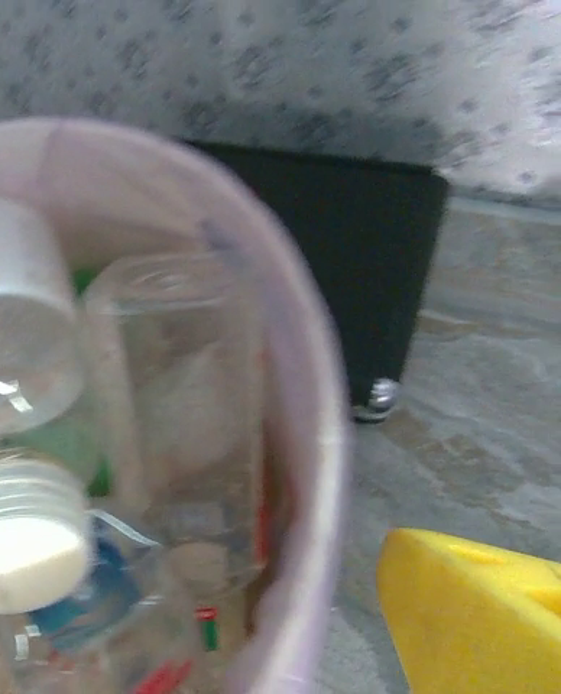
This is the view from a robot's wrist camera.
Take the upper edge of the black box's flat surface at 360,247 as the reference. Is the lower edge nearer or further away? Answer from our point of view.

nearer

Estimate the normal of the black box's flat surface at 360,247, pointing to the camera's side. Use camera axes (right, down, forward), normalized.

x=-0.01, y=-0.44, z=-0.90

